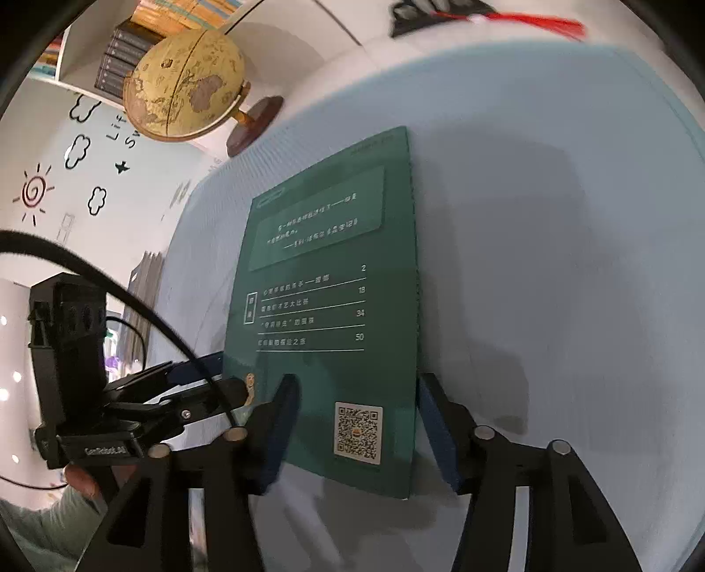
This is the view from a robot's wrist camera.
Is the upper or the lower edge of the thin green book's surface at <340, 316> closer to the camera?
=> Lower.
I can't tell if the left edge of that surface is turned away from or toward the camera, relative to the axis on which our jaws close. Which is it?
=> Away.
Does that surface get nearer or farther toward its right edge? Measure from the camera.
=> Nearer.
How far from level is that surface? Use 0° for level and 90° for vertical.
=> 4 degrees.
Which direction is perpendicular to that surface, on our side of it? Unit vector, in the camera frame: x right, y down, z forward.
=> x=-0.55, y=-0.35, z=-0.75
